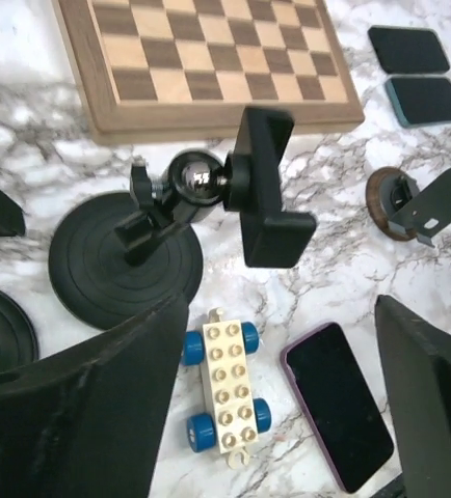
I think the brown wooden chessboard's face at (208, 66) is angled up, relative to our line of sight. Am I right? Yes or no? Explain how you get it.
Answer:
Normal (right, down, forward): [0.36, -0.23, -0.90]
Result: yes
